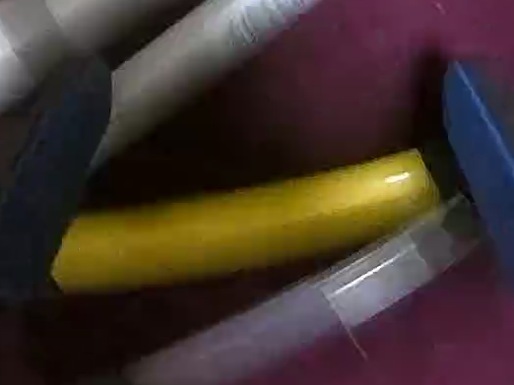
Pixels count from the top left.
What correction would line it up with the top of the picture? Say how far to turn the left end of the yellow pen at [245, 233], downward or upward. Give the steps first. Ends: left [48, 264]; right [437, 179]
Result: turn it 12° upward
